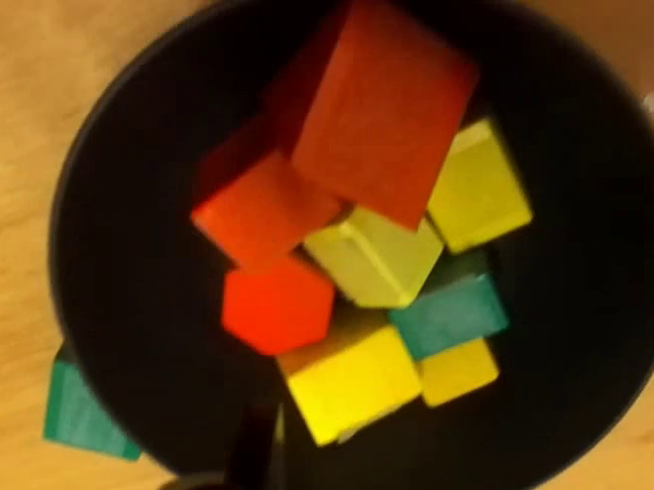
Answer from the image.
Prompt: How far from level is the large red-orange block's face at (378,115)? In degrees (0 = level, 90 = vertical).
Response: 25 deg.

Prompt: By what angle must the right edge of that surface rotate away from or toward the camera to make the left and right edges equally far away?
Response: Turn it 22 deg toward the camera.

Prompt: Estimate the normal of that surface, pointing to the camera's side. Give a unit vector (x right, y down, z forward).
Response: [0.31, 0.22, -0.93]

